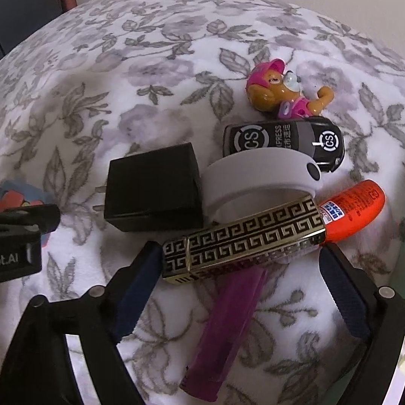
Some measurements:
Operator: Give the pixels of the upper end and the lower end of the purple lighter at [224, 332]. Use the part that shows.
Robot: [252, 264] and [192, 396]
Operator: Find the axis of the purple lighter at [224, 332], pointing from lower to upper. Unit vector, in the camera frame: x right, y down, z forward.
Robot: x=0.43, y=-0.85, z=0.30
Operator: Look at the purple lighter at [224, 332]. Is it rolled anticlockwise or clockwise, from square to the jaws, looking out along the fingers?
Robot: clockwise
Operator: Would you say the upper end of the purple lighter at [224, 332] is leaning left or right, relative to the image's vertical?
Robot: right
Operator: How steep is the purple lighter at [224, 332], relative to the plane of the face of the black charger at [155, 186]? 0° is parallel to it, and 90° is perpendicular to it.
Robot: 2 degrees
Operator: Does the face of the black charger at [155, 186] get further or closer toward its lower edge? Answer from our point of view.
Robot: closer
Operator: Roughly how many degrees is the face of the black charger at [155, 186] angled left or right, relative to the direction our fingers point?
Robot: 5 degrees left
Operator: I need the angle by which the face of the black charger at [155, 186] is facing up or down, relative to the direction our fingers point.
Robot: 42 degrees up
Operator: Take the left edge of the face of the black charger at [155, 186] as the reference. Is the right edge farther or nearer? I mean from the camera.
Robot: nearer
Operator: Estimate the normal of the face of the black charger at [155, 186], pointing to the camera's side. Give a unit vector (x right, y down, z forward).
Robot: x=-0.20, y=-0.38, z=-0.90
